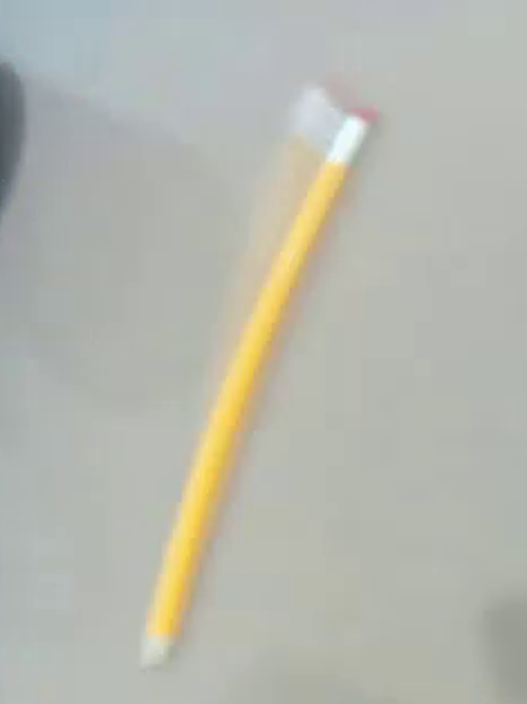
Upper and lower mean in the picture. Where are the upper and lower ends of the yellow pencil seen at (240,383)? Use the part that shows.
(362,113) and (157,668)
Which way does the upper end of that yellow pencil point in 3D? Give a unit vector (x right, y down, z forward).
x=0.35, y=-0.91, z=-0.21
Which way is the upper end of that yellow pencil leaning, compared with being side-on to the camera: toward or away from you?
toward
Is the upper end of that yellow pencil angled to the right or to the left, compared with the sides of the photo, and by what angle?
right by 20 degrees
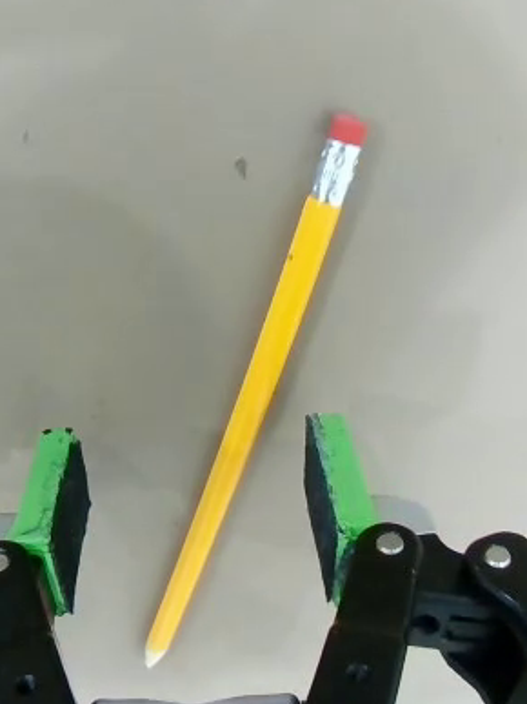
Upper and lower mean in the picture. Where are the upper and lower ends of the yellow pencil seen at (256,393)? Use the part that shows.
(353,117) and (148,664)
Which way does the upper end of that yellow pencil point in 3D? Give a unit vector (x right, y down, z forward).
x=0.30, y=-0.83, z=-0.46
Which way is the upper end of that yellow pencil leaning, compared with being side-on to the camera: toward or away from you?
toward
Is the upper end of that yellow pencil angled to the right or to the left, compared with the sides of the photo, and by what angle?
right by 21 degrees
